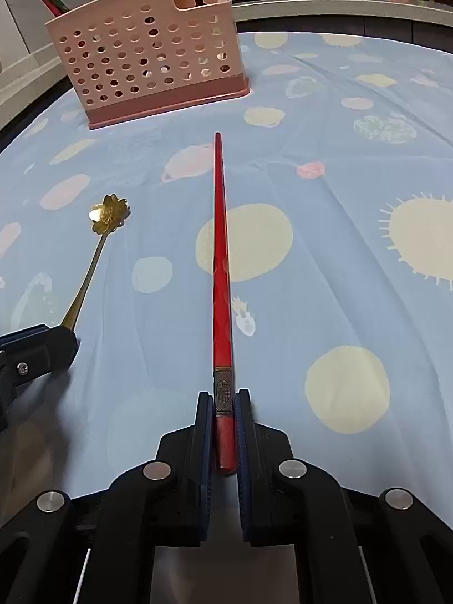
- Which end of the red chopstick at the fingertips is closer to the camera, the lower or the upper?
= Lower
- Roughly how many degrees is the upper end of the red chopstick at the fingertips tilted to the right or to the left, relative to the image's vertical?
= Left by 1°
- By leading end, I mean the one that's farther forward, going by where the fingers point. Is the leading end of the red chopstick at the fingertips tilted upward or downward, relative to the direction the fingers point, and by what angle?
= Up by 40°
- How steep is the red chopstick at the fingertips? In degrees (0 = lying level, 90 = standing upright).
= 2°
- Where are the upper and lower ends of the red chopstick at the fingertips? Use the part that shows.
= (x=218, y=132) and (x=225, y=473)
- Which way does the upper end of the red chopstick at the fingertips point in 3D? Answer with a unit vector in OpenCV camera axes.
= x=-0.03, y=-0.79, z=0.61
